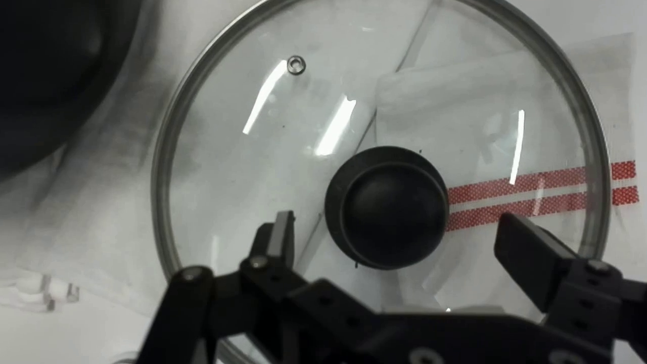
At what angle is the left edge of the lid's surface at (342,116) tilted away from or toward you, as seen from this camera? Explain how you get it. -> Normal (right, down, forward): [0.01, 0.07, -1.00]
Result: Toward me by 3°.
